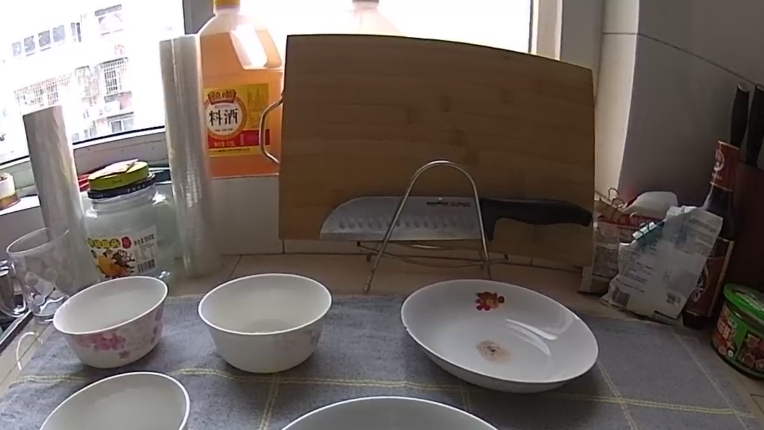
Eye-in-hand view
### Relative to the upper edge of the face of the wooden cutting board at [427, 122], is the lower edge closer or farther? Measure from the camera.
Closer.

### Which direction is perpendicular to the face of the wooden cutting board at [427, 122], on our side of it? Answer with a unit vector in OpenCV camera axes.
x=0.03, y=-0.10, z=-0.99

